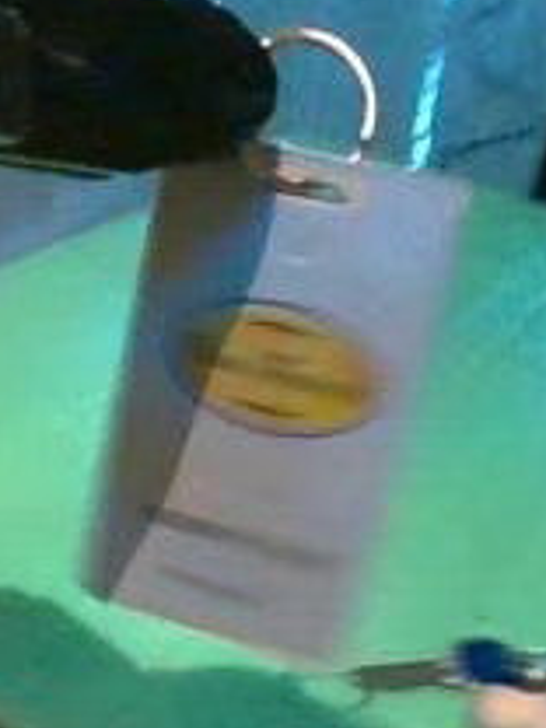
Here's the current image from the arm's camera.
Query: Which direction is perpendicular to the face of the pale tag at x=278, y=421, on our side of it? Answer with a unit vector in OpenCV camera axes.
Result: (-0.18, 0.08, -0.98)
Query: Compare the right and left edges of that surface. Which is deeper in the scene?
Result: the left edge
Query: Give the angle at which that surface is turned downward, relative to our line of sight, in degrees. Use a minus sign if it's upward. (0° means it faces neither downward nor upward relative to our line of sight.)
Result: 7
